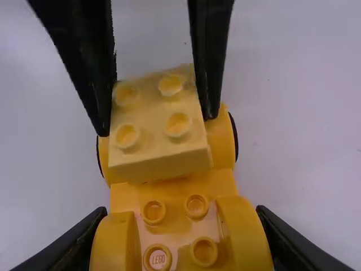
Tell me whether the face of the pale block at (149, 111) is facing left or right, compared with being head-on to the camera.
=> left
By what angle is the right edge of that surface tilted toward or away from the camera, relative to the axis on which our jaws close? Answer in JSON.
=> {"direction": "toward", "degrees": 8}
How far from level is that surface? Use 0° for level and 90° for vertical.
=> 9°
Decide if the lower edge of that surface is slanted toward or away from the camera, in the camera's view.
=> toward
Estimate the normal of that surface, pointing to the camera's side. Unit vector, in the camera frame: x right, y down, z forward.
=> x=-0.16, y=-0.42, z=-0.90
